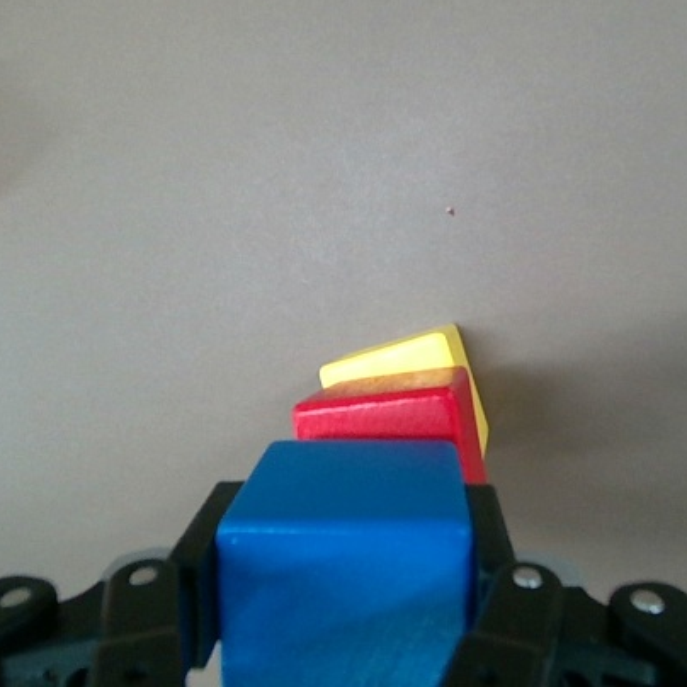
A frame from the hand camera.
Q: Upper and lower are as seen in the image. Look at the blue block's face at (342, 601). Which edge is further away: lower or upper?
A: lower
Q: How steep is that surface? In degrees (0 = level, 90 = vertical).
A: 10°
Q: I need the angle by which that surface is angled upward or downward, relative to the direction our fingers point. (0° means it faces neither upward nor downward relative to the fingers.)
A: up by 5°
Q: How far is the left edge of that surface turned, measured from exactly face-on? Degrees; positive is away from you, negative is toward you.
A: 5
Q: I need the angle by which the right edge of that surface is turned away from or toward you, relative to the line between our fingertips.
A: 0°
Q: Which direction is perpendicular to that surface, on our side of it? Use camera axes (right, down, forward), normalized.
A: [-0.08, 0.12, -0.99]
